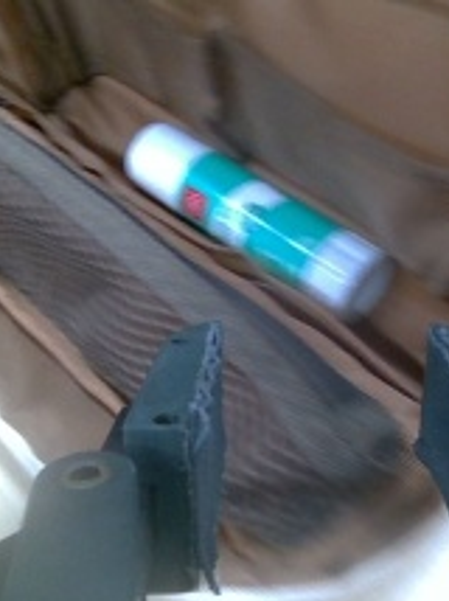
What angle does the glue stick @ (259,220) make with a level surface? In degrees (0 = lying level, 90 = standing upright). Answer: 3°
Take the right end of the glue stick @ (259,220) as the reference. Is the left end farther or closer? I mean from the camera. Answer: farther
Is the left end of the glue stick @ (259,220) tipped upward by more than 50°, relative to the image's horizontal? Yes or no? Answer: no
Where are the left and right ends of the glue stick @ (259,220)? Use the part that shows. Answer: (132,139) and (380,297)
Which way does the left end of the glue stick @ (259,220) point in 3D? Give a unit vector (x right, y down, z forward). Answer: [-0.68, -0.51, 0.53]
